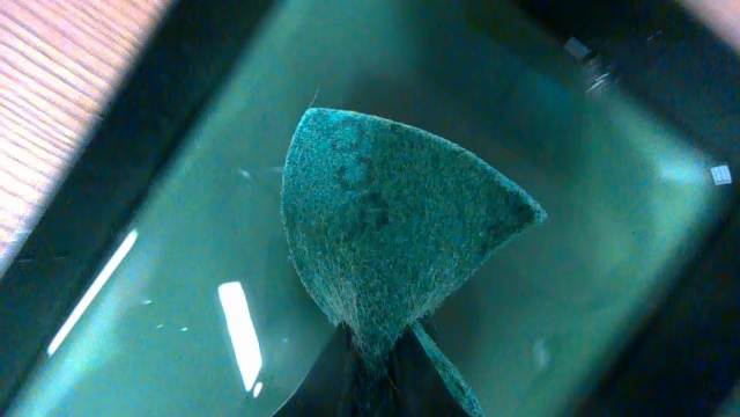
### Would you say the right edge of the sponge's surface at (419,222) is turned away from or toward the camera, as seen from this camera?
away

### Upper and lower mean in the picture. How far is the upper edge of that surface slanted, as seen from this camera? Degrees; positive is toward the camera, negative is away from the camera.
-5

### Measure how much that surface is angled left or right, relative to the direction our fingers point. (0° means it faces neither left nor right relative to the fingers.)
6° right

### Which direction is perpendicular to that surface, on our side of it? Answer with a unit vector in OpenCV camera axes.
x=0.08, y=-0.12, z=-0.99

